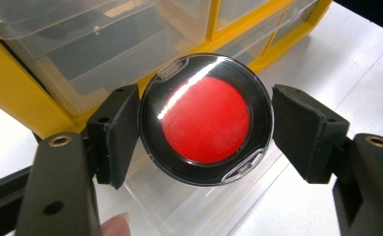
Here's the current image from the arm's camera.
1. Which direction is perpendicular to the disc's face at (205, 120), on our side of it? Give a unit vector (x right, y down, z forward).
x=0.02, y=-0.18, z=-0.98
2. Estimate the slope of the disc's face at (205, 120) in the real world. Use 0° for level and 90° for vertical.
18 degrees
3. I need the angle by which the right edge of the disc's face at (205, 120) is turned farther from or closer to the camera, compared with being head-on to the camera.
farther from the camera by 5 degrees
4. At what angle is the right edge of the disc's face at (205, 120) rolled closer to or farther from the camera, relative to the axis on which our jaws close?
farther from the camera by 1 degree
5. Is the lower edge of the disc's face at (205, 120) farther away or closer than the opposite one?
closer
